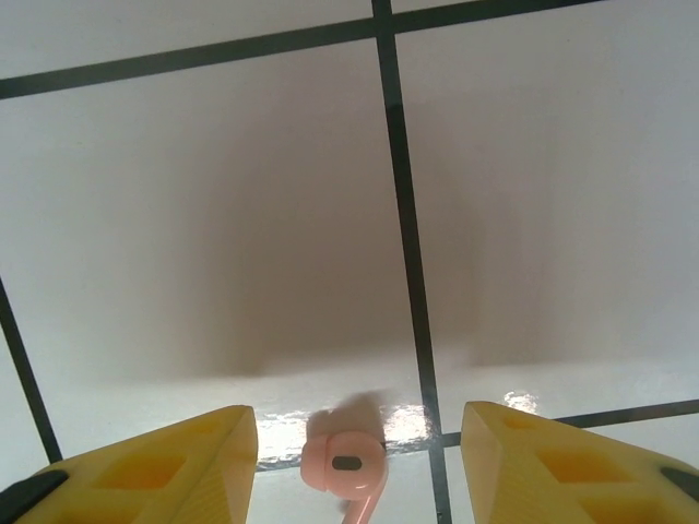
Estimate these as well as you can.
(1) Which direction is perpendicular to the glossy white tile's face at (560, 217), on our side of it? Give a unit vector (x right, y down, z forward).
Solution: (0.00, 0.21, -0.98)
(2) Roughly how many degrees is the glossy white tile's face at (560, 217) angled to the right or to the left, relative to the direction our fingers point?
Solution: 1° right
